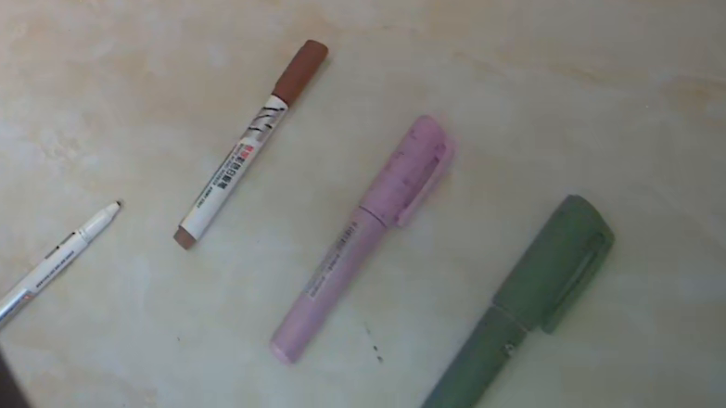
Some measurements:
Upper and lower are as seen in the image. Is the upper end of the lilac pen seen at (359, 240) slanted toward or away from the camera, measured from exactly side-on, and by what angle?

Away by 11°.

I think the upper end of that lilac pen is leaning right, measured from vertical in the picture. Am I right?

Yes.

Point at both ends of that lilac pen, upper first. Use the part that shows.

(444, 126) and (275, 355)

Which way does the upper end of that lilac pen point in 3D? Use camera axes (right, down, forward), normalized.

x=0.59, y=-0.77, z=0.23

